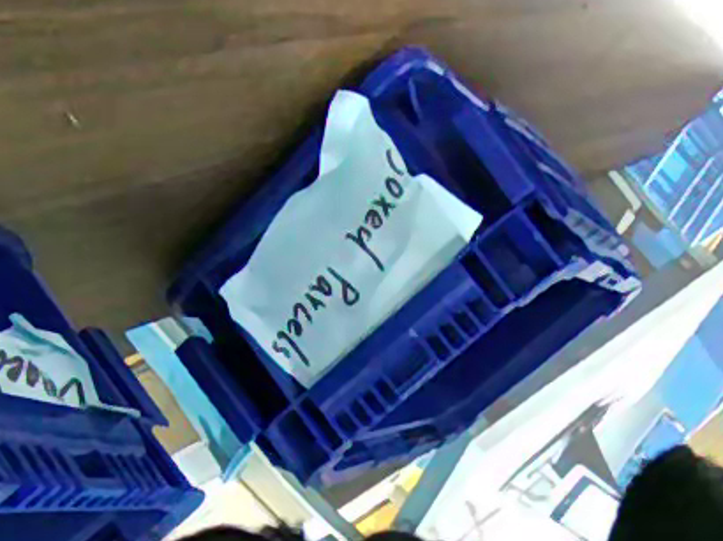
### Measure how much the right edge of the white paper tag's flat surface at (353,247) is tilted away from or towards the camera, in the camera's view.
Towards the camera by 21 deg

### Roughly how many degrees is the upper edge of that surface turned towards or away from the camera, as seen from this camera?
Towards the camera by 6 deg

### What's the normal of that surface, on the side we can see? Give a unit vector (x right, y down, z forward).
x=-0.35, y=0.11, z=-0.93

